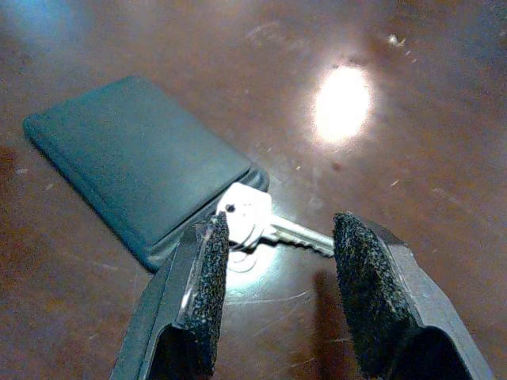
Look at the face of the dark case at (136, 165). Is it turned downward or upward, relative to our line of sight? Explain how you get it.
Normal (right, down, forward): [0.11, -0.61, -0.78]
Result: upward
